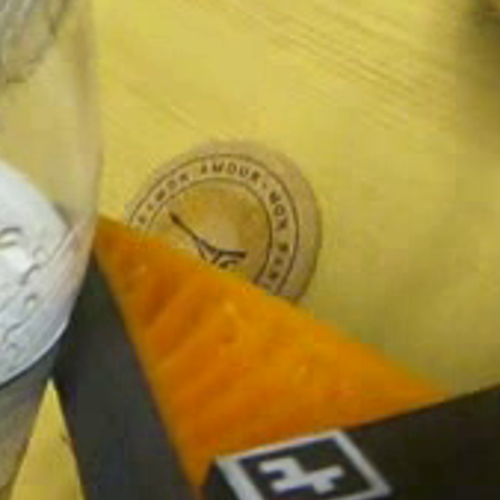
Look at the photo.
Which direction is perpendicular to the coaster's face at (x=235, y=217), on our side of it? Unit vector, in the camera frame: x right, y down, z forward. [-0.61, -0.19, -0.76]
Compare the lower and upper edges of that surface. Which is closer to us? the lower edge
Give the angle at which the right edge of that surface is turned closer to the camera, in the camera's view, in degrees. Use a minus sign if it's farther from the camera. 40
